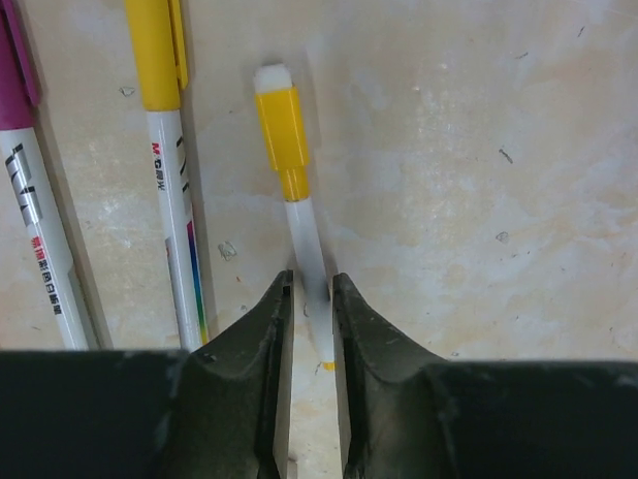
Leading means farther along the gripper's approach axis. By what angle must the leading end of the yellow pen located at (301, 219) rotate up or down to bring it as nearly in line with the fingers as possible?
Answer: turn it down by 68 deg
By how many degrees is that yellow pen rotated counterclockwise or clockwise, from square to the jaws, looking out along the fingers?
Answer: counterclockwise by 9 deg
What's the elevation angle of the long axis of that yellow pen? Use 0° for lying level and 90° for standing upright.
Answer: 6 deg
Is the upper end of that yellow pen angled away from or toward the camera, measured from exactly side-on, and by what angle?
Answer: toward by 29 deg
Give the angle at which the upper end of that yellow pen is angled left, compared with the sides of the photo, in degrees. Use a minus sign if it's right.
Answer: 11
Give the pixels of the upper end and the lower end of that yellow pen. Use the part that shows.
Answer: (270, 65) and (331, 370)
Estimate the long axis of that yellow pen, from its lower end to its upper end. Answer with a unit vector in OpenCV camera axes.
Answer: [-0.16, -0.87, -0.47]
